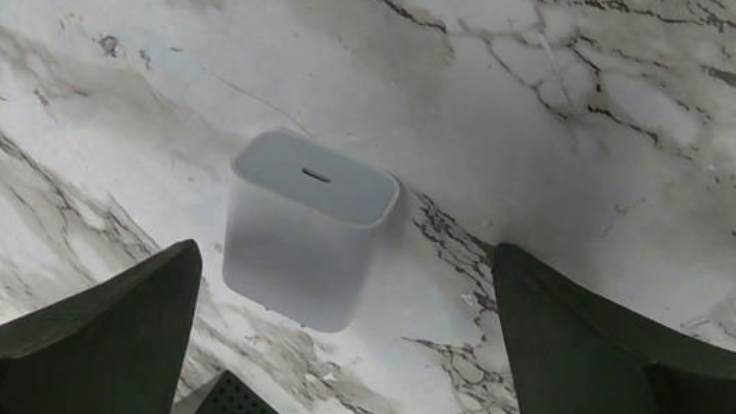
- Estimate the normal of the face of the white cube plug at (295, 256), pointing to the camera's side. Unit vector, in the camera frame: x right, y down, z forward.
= [-0.36, 0.55, -0.76]
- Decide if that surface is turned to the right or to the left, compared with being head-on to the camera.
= to the left
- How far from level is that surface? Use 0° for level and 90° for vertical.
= 1°
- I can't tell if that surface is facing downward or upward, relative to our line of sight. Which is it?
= downward
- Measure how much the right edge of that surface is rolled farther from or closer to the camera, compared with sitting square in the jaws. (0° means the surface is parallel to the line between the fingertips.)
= 21° closer to the camera
